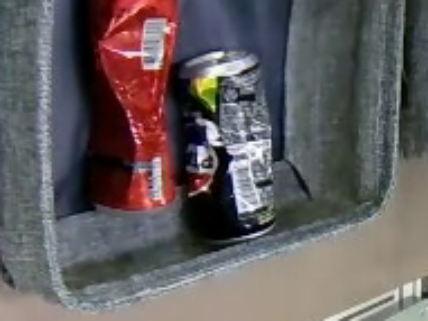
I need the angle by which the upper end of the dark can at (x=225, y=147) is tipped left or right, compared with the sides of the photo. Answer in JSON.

{"direction": "left", "degrees": 5}

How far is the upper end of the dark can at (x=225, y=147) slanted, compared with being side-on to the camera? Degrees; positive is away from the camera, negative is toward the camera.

-16

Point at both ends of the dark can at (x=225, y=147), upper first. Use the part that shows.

(x=218, y=52) and (x=236, y=242)

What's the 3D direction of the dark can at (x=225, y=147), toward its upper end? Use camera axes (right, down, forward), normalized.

(-0.12, -0.95, -0.28)

